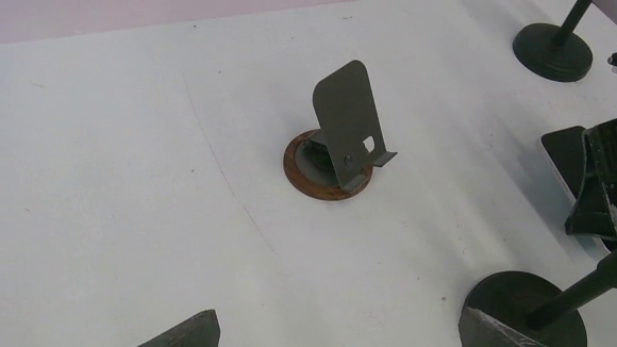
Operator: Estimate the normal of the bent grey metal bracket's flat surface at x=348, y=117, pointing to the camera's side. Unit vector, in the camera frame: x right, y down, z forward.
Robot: [0.63, 0.17, -0.76]
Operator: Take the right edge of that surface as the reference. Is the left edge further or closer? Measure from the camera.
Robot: Closer
